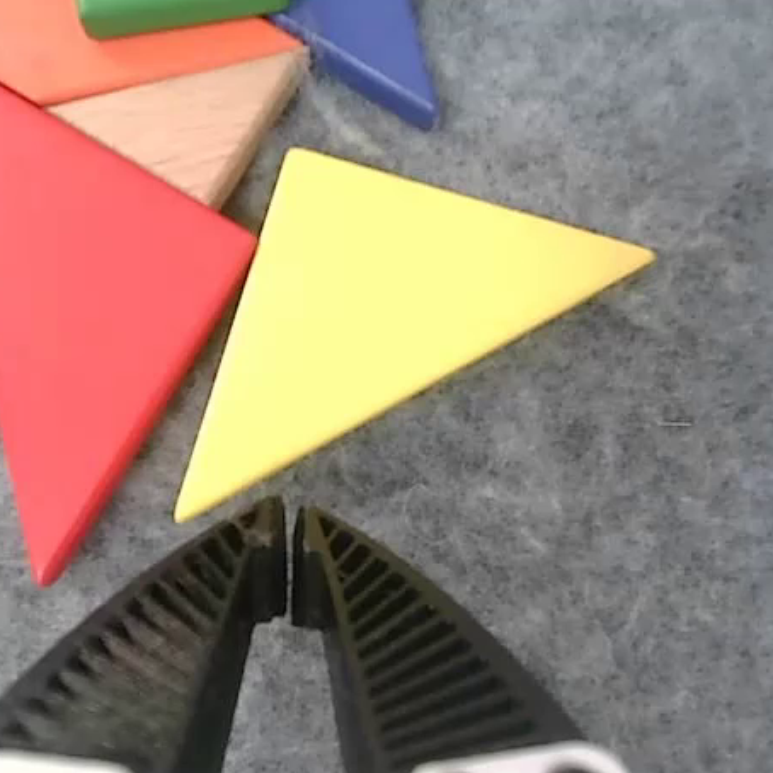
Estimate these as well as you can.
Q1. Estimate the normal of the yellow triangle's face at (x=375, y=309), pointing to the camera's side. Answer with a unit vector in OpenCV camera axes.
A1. [0.12, -0.11, -0.99]

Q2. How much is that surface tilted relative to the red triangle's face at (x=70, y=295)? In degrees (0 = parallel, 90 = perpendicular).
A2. 3°

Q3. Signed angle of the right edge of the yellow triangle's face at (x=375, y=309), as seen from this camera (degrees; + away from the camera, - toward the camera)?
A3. 6

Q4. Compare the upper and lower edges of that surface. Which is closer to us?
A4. lower

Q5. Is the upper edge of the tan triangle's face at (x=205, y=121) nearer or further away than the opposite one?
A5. further away

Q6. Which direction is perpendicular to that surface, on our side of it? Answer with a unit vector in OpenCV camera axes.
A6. [0.00, -0.10, -1.00]

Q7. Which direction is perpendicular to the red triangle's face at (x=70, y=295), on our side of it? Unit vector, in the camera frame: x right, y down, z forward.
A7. [0.08, -0.09, -0.99]

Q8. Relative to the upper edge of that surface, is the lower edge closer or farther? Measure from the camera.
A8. closer

